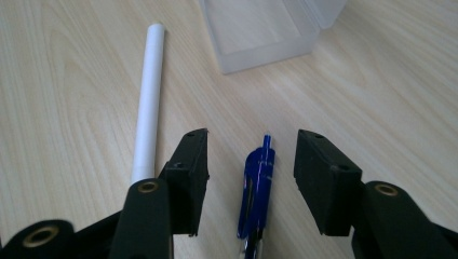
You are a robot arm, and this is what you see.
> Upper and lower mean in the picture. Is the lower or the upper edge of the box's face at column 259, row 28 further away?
Upper
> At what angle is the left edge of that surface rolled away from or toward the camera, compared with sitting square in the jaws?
Away by 4°
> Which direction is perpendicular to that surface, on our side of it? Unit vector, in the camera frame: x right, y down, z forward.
[-0.06, -0.40, -0.91]
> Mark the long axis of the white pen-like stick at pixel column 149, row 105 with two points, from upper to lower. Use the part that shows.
column 157, row 23 and column 142, row 184
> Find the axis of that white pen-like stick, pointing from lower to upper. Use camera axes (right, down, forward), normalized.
[-0.05, -0.92, 0.39]
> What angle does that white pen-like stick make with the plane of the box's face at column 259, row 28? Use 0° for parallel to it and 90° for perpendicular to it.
1°
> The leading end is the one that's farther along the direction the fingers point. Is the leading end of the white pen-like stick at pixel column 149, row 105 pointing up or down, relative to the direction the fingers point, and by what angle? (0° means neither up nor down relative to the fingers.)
Up by 49°
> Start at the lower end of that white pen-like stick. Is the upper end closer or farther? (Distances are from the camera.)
Farther
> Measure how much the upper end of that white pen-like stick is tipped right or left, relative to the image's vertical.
Right by 5°
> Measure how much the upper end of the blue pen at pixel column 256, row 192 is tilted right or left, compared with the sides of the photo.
Right by 8°
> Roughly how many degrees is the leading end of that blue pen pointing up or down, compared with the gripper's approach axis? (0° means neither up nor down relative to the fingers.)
Up by 53°
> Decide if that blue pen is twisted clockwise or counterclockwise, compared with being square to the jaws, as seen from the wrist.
Clockwise
